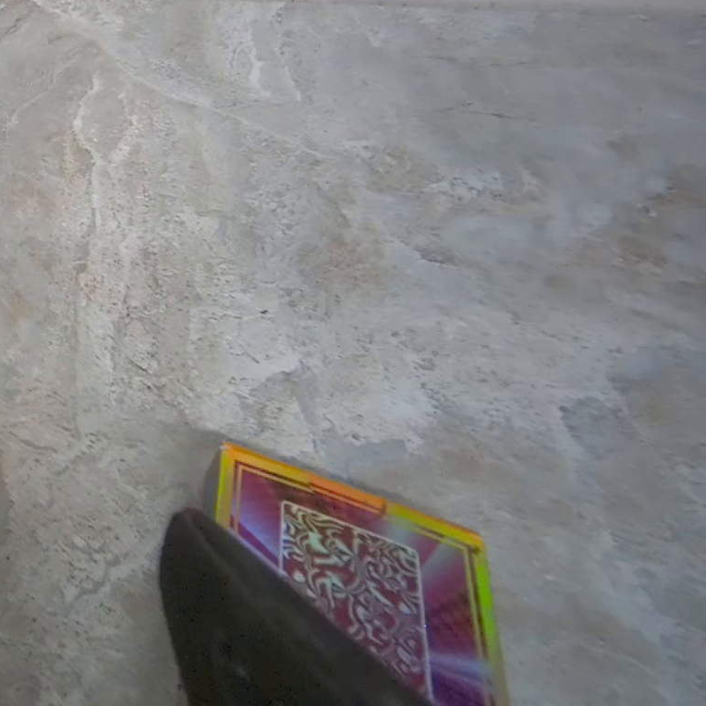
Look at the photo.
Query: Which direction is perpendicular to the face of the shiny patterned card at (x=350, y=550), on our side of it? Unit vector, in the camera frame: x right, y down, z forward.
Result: (0.30, -0.52, -0.80)
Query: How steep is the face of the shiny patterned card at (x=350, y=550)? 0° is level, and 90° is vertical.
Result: 4°
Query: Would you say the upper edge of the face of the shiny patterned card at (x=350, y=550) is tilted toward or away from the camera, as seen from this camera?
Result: Away from the camera
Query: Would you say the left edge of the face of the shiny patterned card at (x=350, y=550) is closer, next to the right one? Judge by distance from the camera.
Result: Yes
